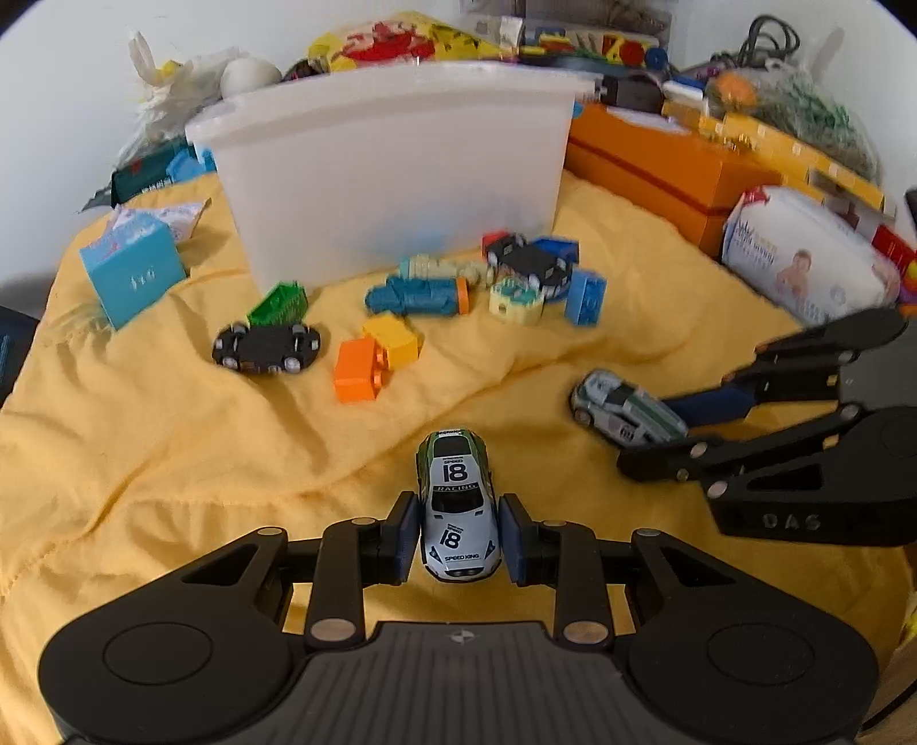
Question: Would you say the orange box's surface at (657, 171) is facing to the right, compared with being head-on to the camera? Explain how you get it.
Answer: Normal (right, down, forward): x=-0.91, y=0.26, z=-0.33
Result: No.

